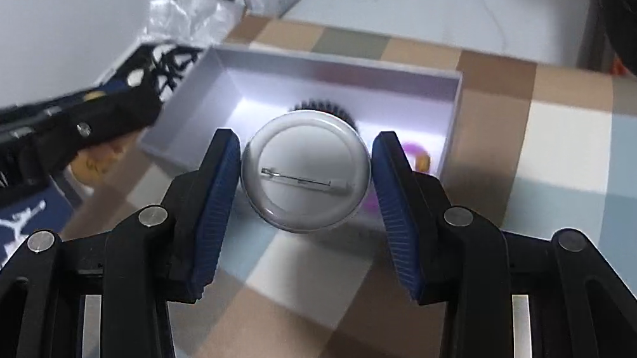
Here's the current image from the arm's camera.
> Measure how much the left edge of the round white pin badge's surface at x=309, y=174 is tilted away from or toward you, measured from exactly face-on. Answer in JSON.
{"direction": "none", "degrees": 0}
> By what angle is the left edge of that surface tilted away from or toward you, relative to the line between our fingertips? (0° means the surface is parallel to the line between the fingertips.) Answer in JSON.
{"direction": "away", "degrees": 1}
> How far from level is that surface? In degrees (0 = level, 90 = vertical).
20°
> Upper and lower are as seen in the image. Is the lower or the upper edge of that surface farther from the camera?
upper
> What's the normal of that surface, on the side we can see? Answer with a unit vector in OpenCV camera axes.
[0.02, -0.26, -0.97]
